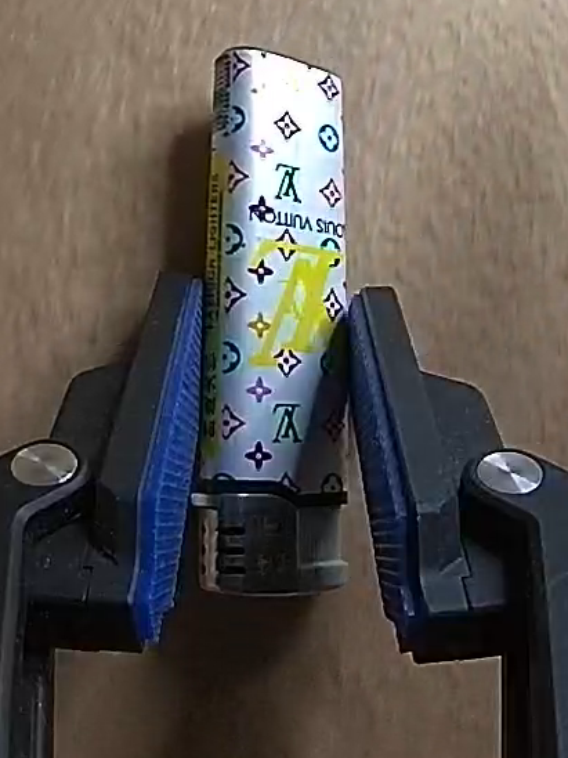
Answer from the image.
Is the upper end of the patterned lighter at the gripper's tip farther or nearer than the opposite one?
Farther.
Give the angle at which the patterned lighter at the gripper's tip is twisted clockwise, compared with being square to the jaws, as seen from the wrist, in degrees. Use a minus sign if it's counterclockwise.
2
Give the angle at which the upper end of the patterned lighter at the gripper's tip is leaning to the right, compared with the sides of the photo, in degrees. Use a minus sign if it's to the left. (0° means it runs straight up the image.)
2
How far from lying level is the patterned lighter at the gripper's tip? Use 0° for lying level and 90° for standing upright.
2 deg.
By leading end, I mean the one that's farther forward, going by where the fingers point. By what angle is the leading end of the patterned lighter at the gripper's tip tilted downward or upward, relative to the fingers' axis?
Up by 47 deg.
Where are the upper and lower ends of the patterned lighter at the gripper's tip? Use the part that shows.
(279,49) and (264,594)
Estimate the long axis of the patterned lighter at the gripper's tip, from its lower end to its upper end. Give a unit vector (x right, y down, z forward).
[0.02, -0.99, 0.14]
